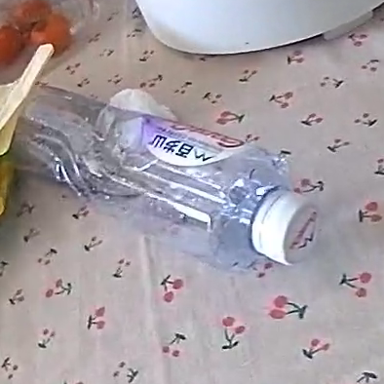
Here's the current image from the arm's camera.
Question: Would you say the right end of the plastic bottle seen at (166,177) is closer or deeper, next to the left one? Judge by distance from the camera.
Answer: closer

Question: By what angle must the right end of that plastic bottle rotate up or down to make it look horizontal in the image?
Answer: turn it up by 23 degrees

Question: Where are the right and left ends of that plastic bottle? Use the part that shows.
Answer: (312,242) and (20,115)

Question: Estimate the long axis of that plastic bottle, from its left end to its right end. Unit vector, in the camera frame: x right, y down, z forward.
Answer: x=0.75, y=0.33, z=-0.57

